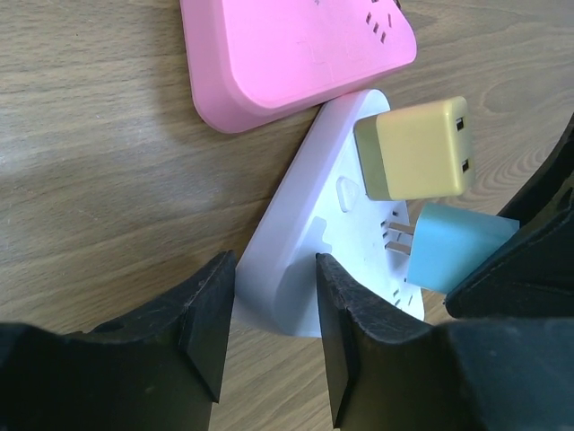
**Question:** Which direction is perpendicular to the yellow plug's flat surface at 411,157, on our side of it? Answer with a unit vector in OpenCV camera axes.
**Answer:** [-0.64, 0.33, -0.70]

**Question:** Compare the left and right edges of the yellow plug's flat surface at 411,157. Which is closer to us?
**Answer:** the right edge

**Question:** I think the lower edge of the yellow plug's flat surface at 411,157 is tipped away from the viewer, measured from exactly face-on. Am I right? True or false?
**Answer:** true

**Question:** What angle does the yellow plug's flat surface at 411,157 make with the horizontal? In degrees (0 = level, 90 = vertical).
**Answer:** 76°

